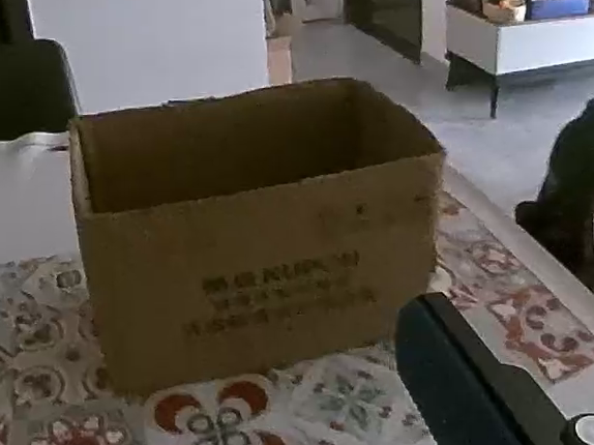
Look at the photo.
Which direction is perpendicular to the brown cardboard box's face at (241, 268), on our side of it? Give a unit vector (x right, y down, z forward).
x=0.31, y=0.54, z=-0.79
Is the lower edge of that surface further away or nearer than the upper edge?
Further away.
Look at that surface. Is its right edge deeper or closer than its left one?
Deeper.
